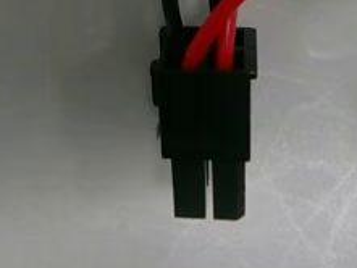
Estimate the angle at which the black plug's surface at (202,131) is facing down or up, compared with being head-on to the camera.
39° down
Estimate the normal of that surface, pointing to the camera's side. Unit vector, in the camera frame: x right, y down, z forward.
(-0.02, 0.63, -0.78)
